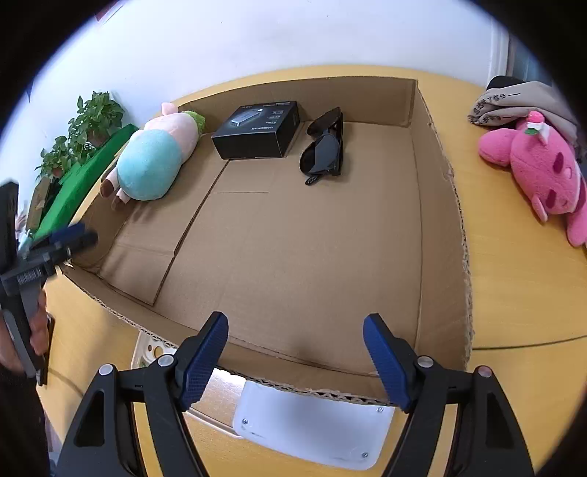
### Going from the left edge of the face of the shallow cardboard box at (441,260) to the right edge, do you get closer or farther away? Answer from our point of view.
Closer

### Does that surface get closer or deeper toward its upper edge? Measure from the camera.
Deeper

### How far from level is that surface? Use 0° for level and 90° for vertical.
89 degrees

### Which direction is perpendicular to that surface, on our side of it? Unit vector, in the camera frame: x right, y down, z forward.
(-0.95, -0.14, 0.29)

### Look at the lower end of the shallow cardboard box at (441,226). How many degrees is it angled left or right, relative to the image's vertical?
6 degrees right

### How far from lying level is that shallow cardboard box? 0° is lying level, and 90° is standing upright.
2 degrees

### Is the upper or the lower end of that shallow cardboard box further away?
Upper

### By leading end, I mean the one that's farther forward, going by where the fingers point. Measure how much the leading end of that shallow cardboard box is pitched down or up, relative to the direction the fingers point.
50 degrees up

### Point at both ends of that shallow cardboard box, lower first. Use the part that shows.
(436,368) and (407,88)

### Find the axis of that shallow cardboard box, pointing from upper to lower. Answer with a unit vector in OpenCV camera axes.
(-0.27, 0.84, -0.47)

